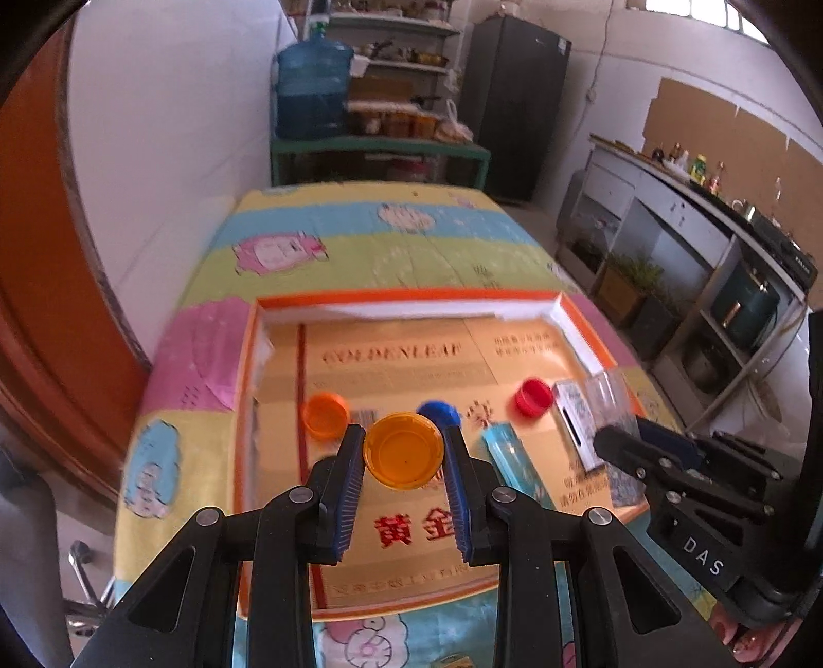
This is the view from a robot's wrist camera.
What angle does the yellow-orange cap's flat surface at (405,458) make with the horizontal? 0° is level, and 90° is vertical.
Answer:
23 deg
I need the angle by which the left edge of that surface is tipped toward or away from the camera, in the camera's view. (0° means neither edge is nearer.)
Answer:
toward by 1 deg
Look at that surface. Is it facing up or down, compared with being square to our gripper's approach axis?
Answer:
up
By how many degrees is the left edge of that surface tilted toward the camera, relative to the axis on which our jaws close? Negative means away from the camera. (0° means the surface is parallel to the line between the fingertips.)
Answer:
1
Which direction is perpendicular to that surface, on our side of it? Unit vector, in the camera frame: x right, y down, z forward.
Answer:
[0.04, -0.41, -0.91]
